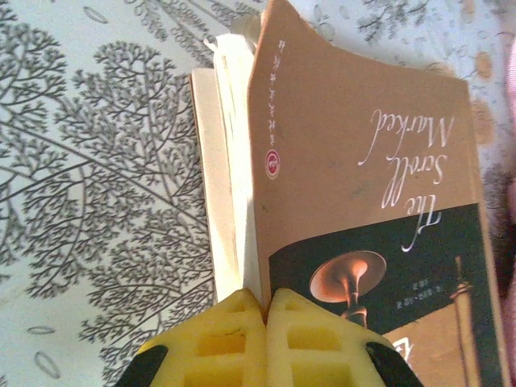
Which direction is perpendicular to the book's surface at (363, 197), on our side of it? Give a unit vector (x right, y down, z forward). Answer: [0.51, -0.05, -0.86]
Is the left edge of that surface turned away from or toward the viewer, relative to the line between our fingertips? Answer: toward
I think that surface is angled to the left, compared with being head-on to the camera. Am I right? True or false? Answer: false
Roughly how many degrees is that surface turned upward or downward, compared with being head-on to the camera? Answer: 4° up
